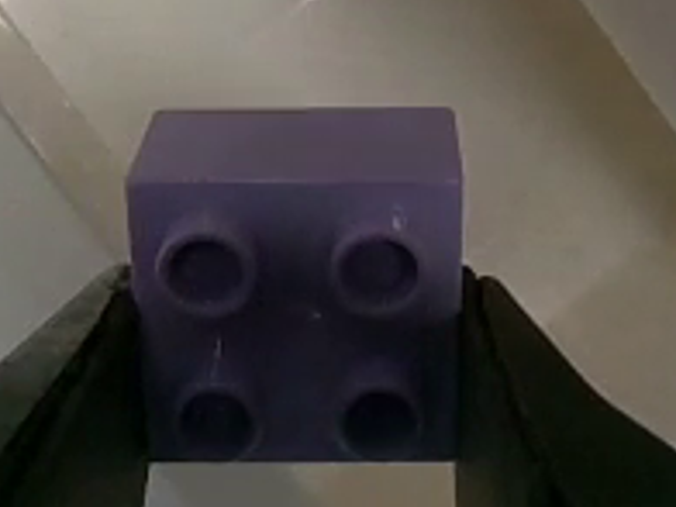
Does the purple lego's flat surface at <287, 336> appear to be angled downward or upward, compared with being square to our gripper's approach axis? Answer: up
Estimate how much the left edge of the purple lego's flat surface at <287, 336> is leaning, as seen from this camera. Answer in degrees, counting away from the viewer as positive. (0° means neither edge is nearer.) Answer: 3
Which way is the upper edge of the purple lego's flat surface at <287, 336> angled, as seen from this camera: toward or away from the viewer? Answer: toward
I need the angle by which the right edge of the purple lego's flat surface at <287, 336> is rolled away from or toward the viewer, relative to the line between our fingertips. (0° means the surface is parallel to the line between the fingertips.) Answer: 0°
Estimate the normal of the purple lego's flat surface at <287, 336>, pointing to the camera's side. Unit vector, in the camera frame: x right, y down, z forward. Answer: x=-0.02, y=0.43, z=-0.90
